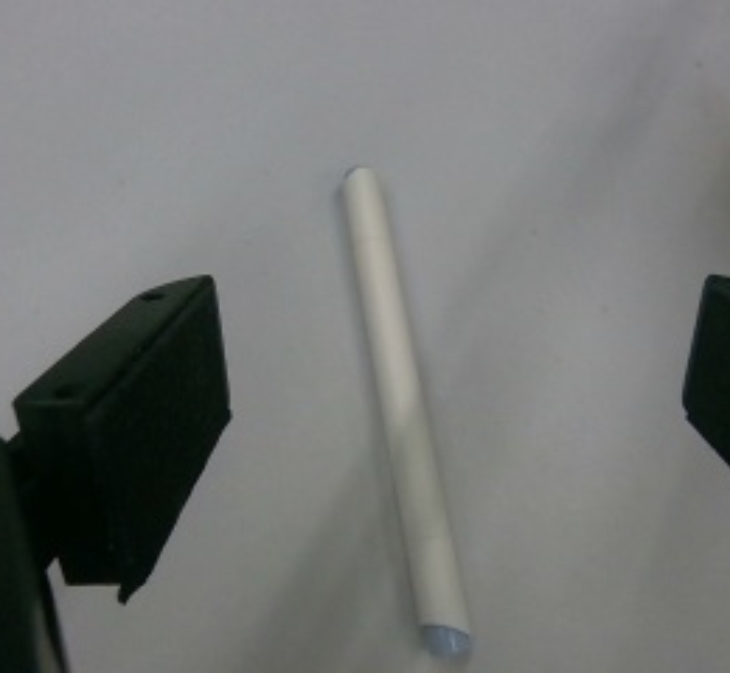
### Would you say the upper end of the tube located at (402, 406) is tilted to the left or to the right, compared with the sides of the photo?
Left

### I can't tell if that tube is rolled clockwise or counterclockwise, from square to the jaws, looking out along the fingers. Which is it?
CCW

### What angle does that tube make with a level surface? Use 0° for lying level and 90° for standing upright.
1 degree

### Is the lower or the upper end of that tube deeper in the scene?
Upper

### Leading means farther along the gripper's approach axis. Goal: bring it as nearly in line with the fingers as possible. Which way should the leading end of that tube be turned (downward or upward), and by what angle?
Turn it down by 53 degrees

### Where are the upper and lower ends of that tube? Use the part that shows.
(358, 169) and (450, 662)

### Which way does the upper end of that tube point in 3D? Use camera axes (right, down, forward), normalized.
(-0.16, -0.93, 0.34)

